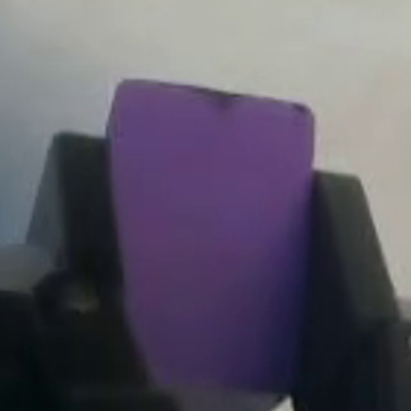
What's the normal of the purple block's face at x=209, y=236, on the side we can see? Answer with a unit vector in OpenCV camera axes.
x=0.26, y=-0.44, z=-0.86
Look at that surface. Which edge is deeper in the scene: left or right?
the right edge
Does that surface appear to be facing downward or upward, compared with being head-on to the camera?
upward
